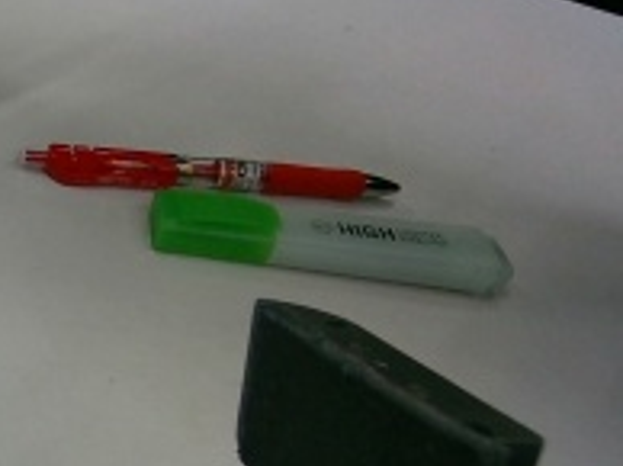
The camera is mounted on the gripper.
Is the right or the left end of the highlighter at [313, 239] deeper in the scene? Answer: The right end.
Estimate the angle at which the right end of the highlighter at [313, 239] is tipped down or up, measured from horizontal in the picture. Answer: Down by 7°.
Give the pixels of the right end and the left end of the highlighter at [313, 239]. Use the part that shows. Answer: [514, 265] and [150, 218]
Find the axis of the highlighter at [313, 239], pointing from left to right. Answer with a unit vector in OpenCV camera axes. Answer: [0.90, 0.15, 0.40]
